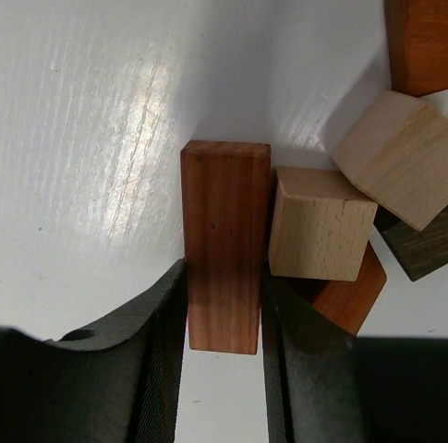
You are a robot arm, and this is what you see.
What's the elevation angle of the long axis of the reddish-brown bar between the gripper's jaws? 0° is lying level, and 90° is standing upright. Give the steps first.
Ends: lower <219, 353>; upper <231, 141>
Axis, upper to lower (right, down, forward): [-0.05, 0.89, 0.46]
Up: [-0.03, 0.46, -0.89]
Result: 0°
